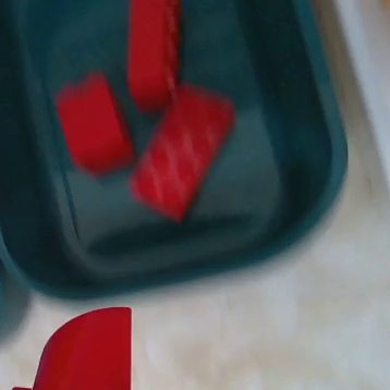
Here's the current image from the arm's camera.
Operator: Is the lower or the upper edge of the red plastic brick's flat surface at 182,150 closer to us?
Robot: Lower
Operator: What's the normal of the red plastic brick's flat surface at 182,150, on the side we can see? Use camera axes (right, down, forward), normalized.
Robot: [-0.07, -0.17, -0.98]
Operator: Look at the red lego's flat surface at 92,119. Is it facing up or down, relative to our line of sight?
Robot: Up
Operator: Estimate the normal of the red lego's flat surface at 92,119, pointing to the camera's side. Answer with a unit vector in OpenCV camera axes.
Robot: [-0.07, -0.18, -0.98]
